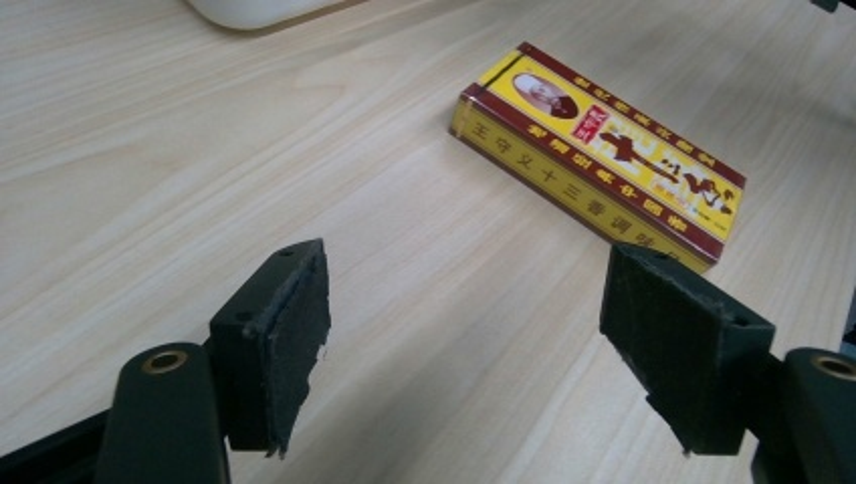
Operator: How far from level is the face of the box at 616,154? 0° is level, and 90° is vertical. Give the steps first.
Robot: Normal (right, down, forward): [0.20, -0.51, -0.84]
Up: [0.21, -0.51, -0.84]
Result: 0 degrees
